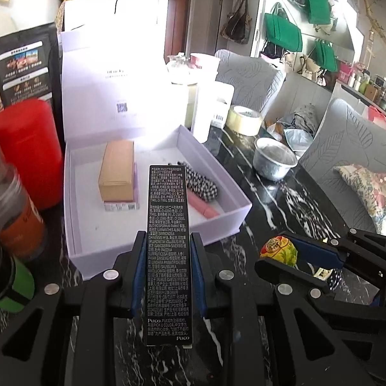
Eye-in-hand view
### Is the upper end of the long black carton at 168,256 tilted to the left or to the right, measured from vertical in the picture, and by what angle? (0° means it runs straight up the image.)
0°

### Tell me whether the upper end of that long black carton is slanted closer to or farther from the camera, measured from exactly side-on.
Farther from the camera

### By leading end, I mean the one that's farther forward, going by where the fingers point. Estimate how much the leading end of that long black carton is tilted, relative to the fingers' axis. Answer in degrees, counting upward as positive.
43

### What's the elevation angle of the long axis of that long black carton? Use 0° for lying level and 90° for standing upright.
14°

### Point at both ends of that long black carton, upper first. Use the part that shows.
168,165 and 168,345

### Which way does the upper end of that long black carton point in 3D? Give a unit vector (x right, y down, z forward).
x=-0.07, y=-0.87, z=0.49

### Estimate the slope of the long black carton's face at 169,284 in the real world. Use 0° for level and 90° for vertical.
15°

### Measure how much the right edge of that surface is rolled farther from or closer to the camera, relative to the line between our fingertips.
1° farther from the camera

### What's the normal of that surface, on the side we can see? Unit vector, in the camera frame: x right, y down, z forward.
x=0.15, y=-0.48, z=-0.86

